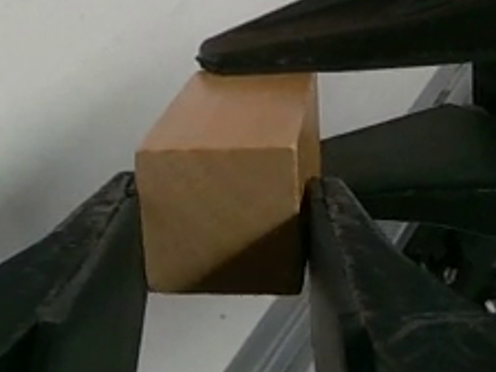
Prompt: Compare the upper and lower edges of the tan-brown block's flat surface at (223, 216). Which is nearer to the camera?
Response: the upper edge

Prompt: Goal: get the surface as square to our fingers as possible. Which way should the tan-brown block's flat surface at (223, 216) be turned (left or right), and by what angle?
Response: turn it right by 2°

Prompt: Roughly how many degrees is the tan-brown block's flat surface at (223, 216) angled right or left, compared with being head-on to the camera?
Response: left by 5°

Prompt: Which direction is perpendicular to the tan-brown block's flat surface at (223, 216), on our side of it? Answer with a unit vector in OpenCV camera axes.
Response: x=-0.06, y=0.37, z=-0.93

